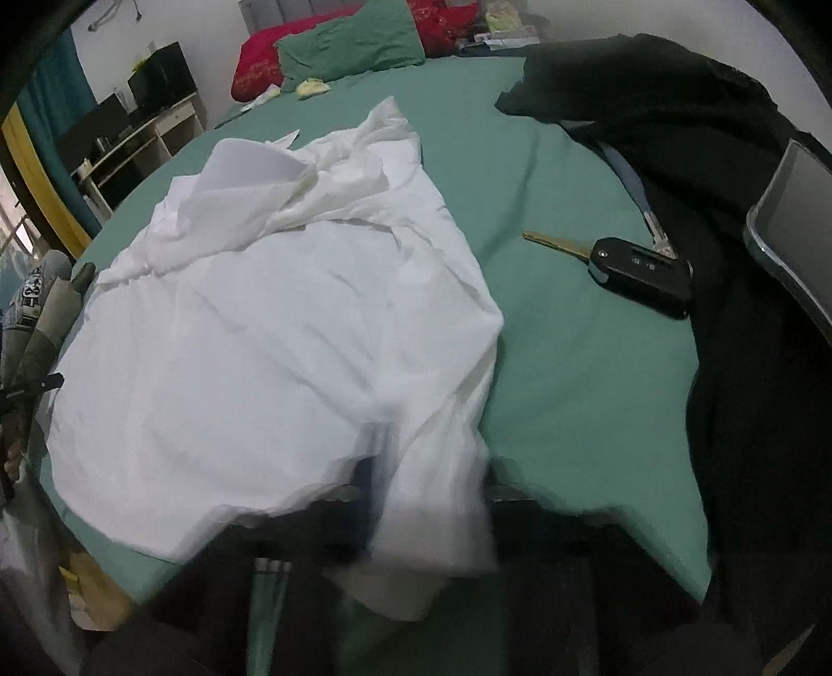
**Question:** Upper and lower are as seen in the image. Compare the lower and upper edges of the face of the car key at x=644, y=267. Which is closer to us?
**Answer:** Lower

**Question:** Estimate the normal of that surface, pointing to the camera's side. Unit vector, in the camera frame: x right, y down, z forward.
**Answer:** [-0.23, -0.51, -0.83]

